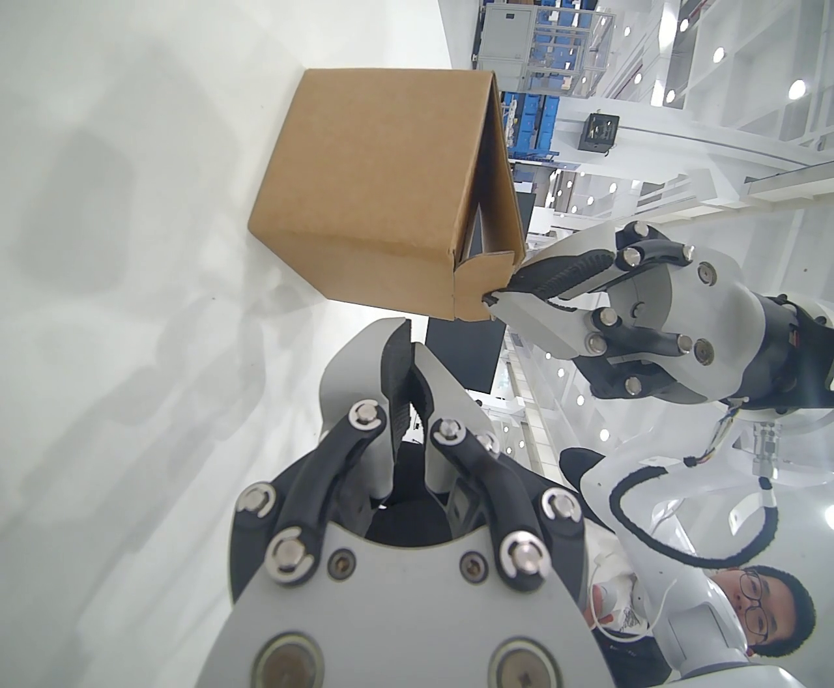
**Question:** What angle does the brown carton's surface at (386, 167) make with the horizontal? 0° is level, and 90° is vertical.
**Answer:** 87°.

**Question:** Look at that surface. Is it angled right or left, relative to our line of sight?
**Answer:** Left.

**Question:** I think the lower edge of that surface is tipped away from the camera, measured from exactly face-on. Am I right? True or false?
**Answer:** False.

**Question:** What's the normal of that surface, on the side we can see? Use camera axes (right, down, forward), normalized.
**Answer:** x=-0.10, y=-0.17, z=-0.98

